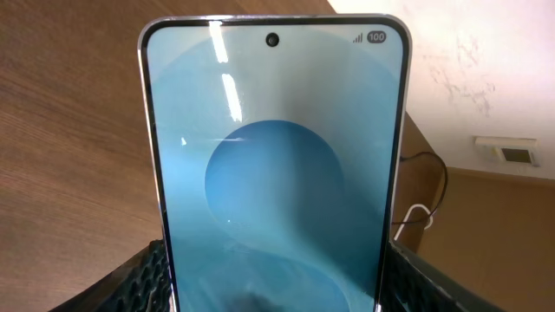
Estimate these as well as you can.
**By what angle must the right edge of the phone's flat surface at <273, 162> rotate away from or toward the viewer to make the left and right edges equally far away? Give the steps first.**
Normal (right, down, forward): (-0.02, 0.25, -0.97)
Result: Turn it 2 degrees away from the viewer

